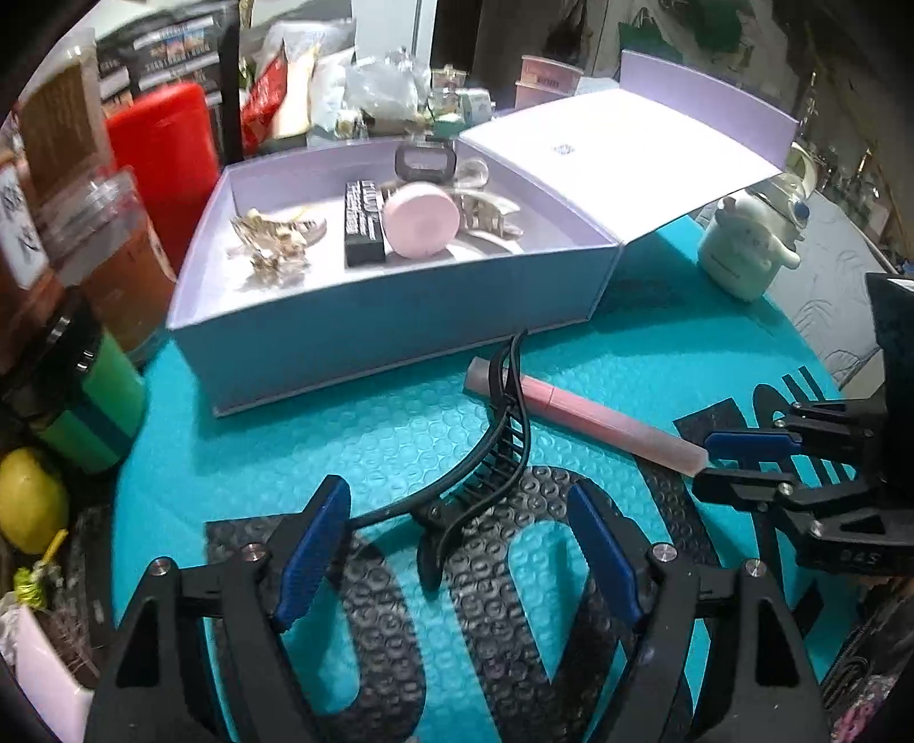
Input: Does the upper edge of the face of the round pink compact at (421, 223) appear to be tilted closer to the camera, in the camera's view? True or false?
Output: True.
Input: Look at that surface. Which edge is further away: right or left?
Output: Right.
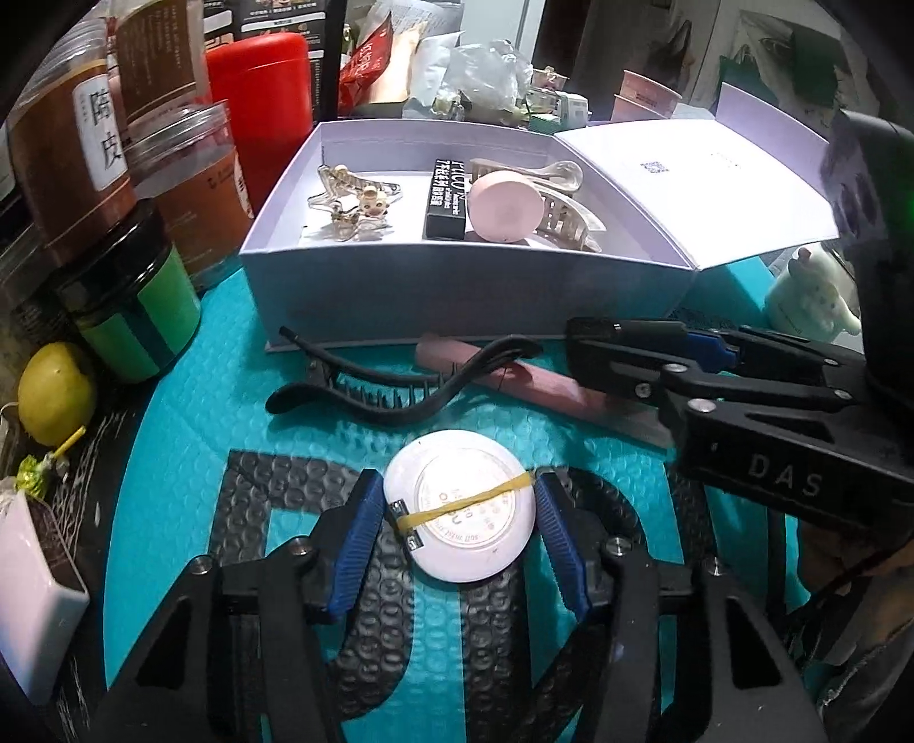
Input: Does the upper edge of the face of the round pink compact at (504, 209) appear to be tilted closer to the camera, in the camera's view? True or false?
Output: True.
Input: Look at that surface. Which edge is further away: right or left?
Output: Right.
